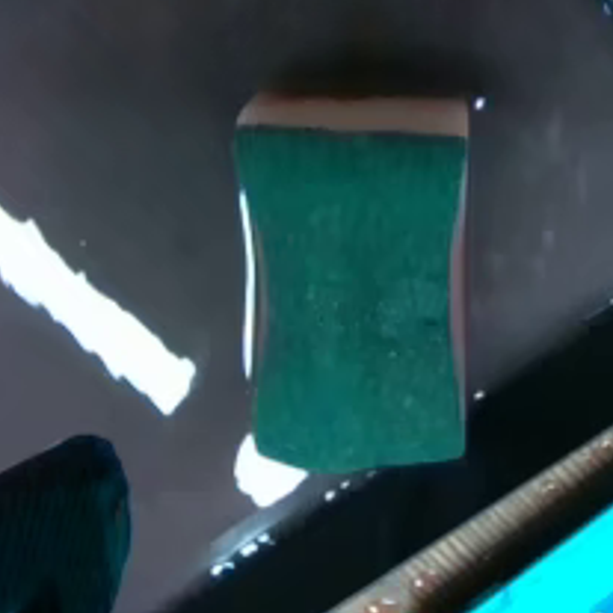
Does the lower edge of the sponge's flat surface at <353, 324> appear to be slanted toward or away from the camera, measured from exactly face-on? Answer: away
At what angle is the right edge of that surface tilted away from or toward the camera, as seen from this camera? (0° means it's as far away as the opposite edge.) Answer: 8 degrees toward
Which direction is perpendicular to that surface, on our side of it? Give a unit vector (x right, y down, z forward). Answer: (-0.16, 0.42, -0.89)
